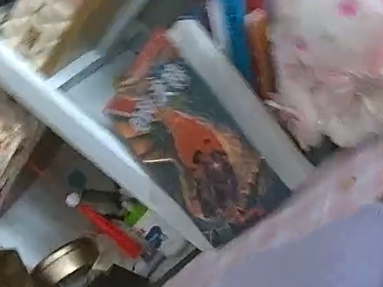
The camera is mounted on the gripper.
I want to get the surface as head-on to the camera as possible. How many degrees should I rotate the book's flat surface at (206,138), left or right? turn it right by 42°
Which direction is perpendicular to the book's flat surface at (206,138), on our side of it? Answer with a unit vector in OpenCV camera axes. [-0.63, 0.40, -0.66]
